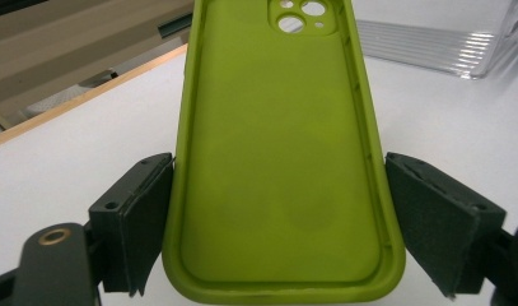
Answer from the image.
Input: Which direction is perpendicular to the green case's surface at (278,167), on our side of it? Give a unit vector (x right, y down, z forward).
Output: [0.04, -0.39, -0.92]
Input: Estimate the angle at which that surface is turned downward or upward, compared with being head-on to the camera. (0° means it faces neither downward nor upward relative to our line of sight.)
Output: up by 20°
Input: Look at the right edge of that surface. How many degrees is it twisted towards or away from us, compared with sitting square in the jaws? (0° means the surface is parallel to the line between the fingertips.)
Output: 0°
